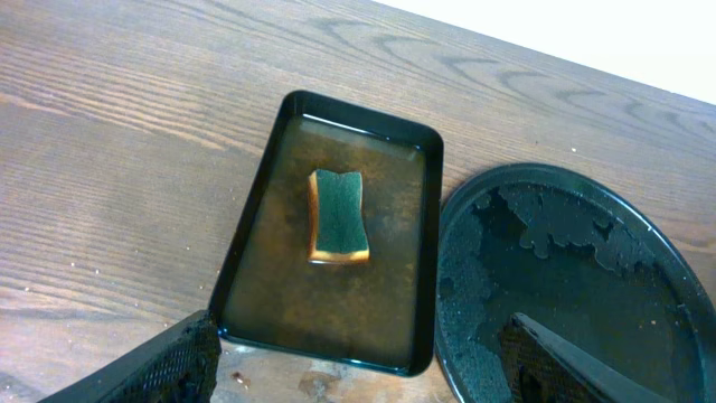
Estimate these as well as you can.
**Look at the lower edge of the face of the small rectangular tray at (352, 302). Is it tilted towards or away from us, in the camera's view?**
Towards.

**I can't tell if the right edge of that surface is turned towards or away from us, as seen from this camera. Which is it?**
Away.

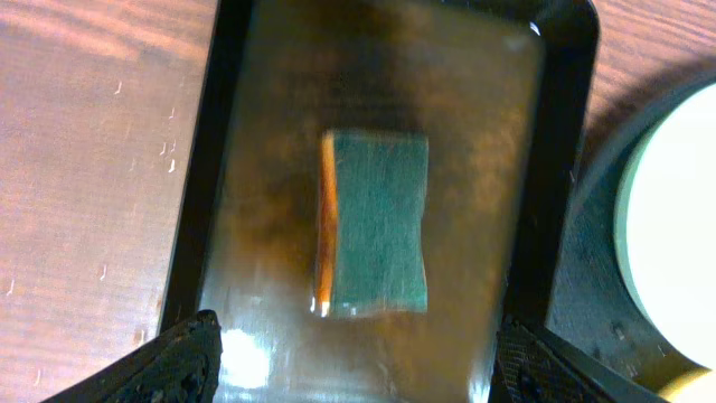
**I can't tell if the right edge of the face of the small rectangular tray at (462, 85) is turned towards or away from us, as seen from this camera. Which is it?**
Away.

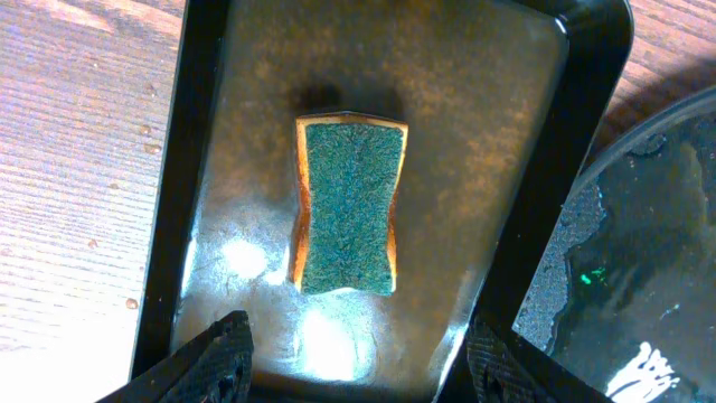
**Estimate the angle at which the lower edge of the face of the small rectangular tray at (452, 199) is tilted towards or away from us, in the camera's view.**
16° away.

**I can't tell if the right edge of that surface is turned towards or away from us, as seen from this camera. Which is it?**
Away.

